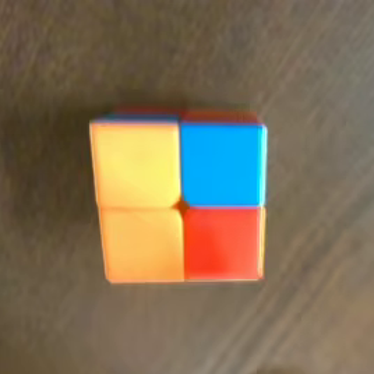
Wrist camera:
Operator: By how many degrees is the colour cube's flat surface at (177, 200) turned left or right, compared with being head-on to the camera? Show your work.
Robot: Normal (right, down, forward): x=-0.03, y=0.24, z=-0.97
Result: 3° left.
